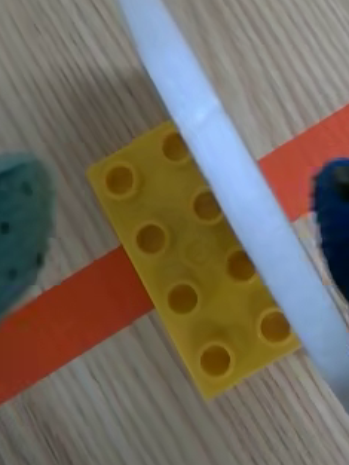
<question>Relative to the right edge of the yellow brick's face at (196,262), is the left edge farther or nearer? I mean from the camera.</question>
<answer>farther</answer>
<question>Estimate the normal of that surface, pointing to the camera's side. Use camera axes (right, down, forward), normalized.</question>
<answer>x=-0.18, y=0.00, z=-0.98</answer>
